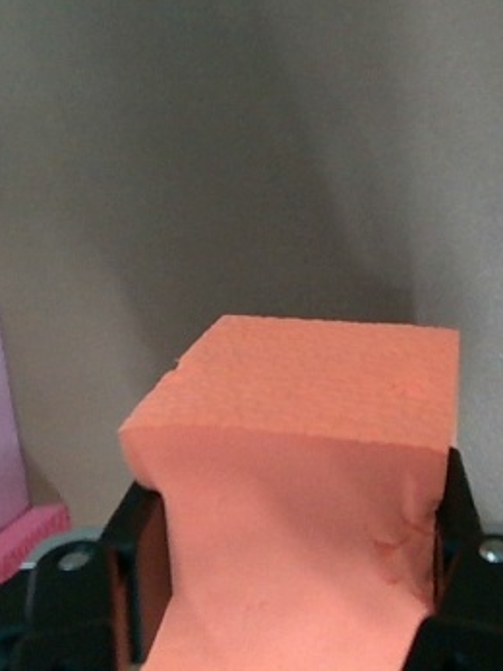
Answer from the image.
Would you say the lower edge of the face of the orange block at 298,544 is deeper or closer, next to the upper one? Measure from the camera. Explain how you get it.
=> Normal (right, down, forward): x=-0.25, y=0.35, z=-0.90
Result: Deeper
